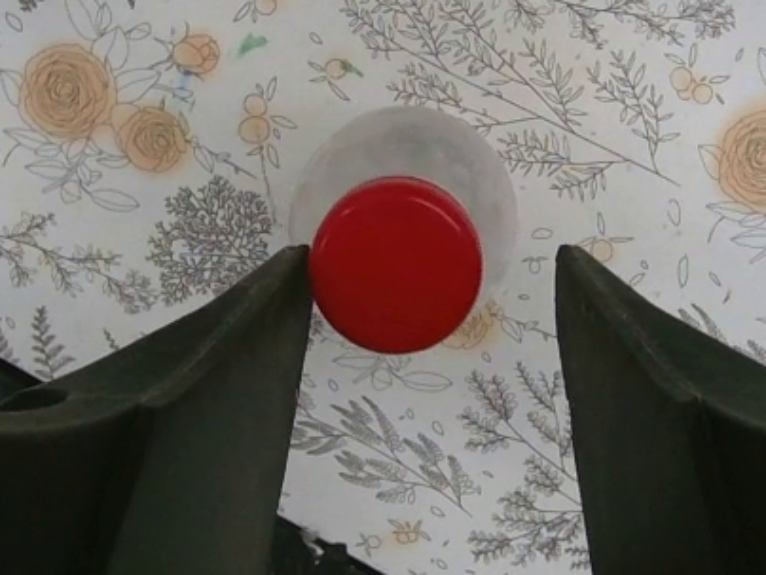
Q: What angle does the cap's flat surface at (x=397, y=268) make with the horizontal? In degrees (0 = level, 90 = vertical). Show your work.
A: Normal (right, down, forward): (-0.10, 0.17, -0.98)
Up: (-0.09, 0.22, -0.97)
Result: 3 degrees
